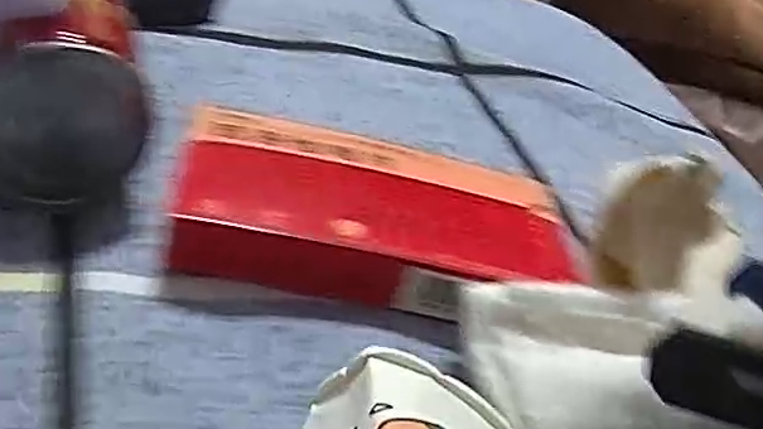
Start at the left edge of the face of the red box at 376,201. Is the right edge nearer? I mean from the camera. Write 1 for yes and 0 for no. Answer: 0
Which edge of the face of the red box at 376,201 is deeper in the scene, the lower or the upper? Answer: Upper
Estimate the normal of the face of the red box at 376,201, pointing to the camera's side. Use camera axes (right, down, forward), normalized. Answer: x=0.28, y=-0.78, z=-0.56
